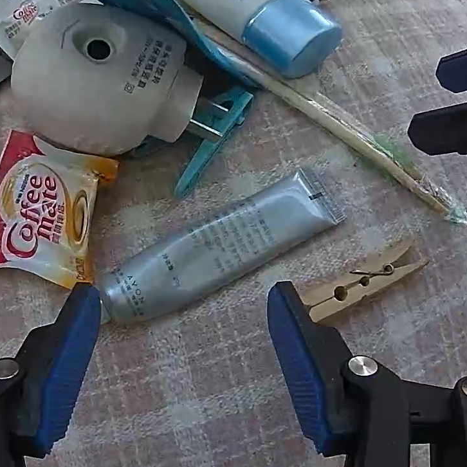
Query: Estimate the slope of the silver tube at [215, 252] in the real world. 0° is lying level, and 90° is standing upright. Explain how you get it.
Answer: Ends: left [98, 312]; right [329, 188]
Axis, right to left (right, down, forward): (-0.85, 0.45, -0.28)
Up: (0.10, -0.25, -0.96)
Result: 4°
